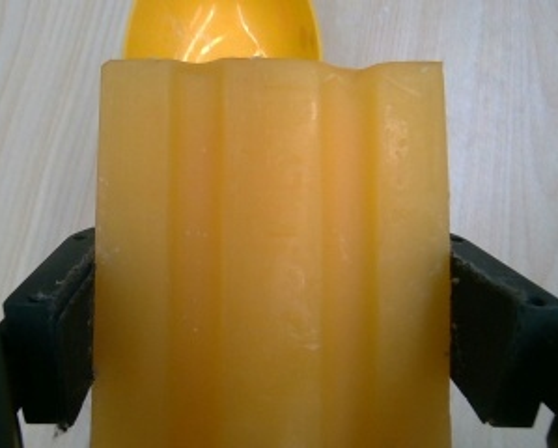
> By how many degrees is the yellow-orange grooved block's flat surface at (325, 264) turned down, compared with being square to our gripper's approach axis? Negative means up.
-19
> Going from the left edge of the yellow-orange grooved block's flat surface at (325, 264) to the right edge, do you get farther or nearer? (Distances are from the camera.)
Farther
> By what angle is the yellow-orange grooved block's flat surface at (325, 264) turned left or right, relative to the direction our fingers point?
Right by 5 degrees
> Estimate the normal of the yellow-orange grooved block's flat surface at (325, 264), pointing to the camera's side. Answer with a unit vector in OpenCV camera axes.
(0.21, -0.02, -0.98)
